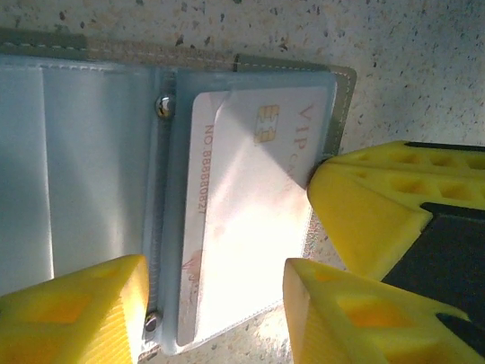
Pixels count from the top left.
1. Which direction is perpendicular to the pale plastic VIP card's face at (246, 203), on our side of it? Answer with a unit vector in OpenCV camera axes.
[0.62, 0.39, -0.68]
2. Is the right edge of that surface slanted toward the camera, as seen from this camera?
no
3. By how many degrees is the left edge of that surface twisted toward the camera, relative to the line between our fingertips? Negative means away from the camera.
35
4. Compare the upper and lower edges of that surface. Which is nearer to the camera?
the upper edge
